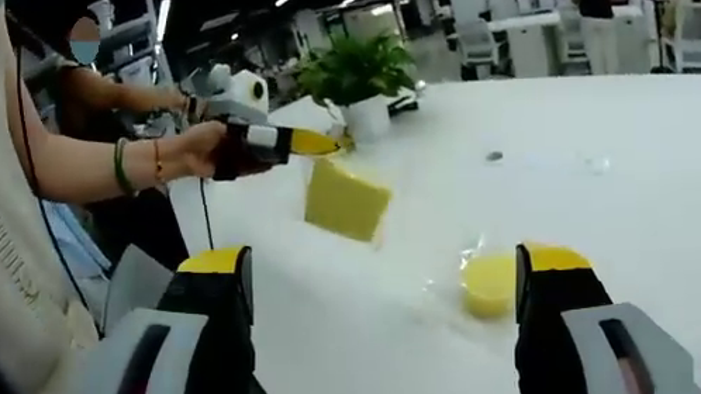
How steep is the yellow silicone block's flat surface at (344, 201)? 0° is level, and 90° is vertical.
68 deg

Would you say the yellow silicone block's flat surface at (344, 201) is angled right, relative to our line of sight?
Nope

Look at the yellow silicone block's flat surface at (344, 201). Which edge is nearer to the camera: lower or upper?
The upper edge

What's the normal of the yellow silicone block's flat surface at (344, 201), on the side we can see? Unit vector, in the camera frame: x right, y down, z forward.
x=-0.28, y=0.21, z=-0.94

